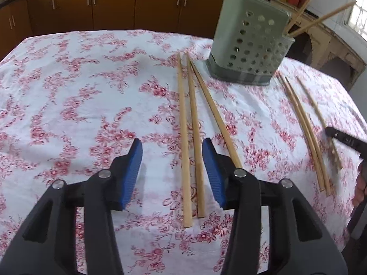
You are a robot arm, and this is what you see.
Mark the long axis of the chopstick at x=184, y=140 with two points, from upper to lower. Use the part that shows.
x=178, y=52 and x=188, y=227

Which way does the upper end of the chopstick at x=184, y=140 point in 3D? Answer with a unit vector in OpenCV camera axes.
(-0.05, -0.85, 0.52)

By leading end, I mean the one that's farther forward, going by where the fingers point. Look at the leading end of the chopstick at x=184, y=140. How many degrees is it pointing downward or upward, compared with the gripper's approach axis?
31 degrees up.

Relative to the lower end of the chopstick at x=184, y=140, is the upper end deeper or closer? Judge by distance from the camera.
Deeper.

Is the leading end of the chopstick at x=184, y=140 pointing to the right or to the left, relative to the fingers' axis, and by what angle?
0 degrees.

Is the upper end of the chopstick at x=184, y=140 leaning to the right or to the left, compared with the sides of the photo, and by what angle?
3 degrees left.

